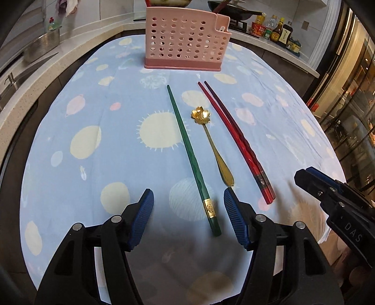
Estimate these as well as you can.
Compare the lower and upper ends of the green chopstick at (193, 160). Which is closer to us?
lower
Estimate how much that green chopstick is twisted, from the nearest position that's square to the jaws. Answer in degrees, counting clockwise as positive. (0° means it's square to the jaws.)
-22
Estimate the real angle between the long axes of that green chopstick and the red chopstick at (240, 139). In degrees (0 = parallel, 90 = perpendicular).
2°
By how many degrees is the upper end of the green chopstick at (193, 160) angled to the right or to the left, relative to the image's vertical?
left by 19°
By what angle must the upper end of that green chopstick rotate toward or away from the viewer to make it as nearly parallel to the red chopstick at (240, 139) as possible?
0°
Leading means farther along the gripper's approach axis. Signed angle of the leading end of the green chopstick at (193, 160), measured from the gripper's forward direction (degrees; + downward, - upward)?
-44
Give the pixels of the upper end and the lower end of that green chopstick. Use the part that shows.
(167, 85) and (218, 236)
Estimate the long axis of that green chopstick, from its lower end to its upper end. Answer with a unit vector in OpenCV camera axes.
(-0.27, -0.83, 0.49)
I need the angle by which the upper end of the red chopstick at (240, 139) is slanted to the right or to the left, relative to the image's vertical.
left by 31°
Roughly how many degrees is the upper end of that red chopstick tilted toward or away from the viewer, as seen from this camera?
away by 31°
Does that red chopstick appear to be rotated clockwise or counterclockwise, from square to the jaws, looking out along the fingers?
CCW
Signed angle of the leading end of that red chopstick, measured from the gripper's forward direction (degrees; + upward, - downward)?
44
